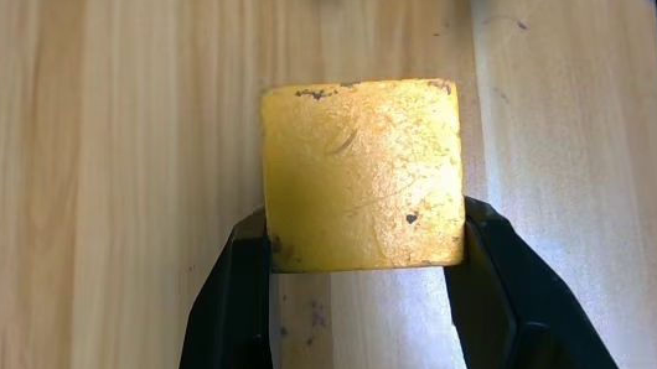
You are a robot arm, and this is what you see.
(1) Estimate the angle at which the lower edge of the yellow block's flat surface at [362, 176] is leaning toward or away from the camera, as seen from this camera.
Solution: toward by 3°
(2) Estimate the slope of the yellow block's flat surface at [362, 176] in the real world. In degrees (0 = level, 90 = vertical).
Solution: 7°
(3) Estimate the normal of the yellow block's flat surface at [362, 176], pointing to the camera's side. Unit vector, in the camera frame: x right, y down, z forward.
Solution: (0.00, -0.04, -1.00)
